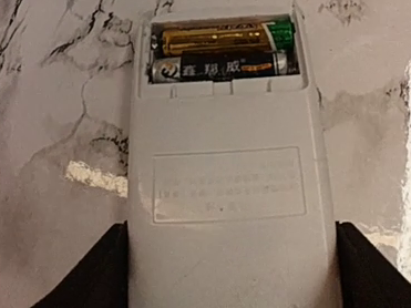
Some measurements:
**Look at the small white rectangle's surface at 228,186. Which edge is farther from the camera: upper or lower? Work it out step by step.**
Normal (right, down, forward): [-0.12, -0.28, -0.95]
Result: The upper edge.

